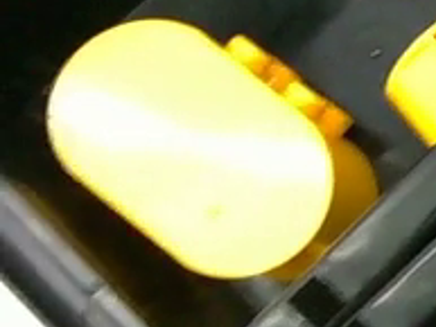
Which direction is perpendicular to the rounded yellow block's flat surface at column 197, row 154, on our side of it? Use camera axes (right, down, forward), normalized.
[-0.38, -0.18, -0.91]

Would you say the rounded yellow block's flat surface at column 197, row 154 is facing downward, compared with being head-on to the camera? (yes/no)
no

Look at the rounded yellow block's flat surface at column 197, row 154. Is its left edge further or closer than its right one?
further

